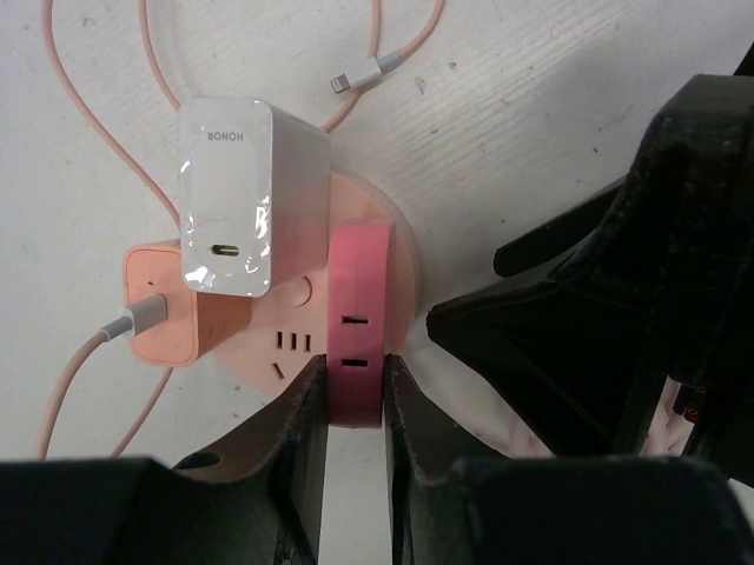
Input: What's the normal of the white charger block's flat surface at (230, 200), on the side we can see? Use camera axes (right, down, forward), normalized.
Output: (-0.14, 0.16, -0.98)
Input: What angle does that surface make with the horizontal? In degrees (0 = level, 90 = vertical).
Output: 3°
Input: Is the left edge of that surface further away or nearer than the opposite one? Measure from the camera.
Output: further away
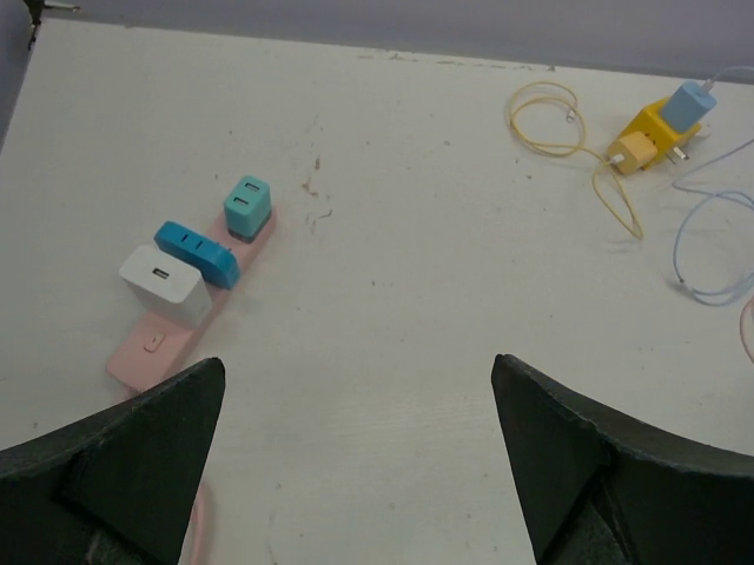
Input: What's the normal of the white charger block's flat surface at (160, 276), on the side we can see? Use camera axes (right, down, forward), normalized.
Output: (0.16, -0.37, -0.92)
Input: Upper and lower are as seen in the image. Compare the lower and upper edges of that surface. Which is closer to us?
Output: lower
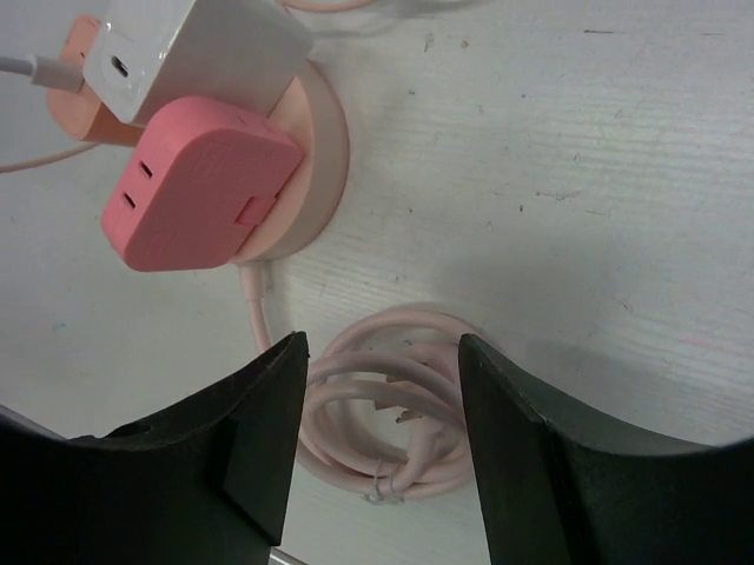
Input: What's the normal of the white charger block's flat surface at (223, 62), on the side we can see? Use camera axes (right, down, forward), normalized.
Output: (0.66, 0.71, -0.23)
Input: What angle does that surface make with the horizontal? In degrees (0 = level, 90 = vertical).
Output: 89°
